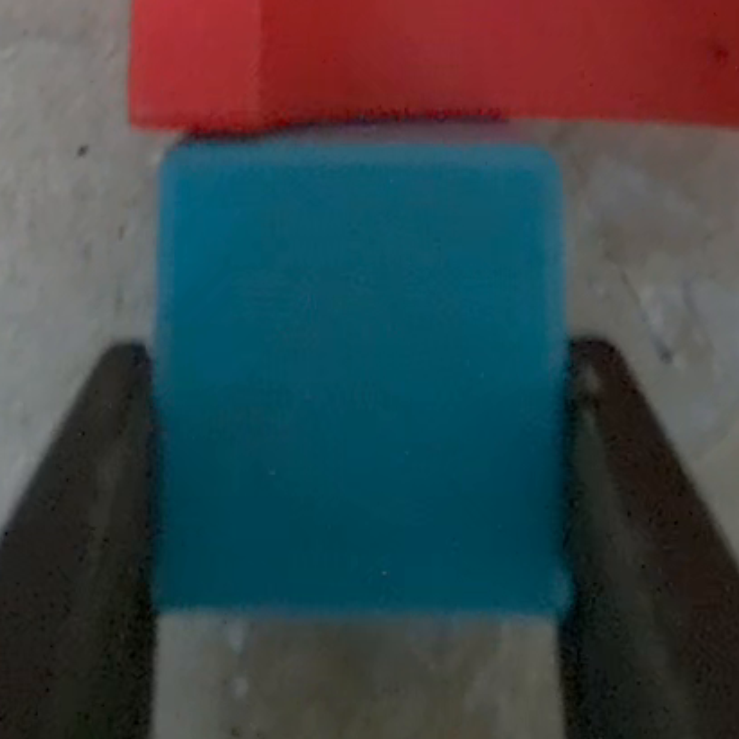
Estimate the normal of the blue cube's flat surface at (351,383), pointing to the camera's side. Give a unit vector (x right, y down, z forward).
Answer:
[0.00, 0.23, -0.97]
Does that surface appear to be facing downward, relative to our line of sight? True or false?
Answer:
true
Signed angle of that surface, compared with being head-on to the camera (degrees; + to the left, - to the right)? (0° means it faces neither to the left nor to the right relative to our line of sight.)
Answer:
1
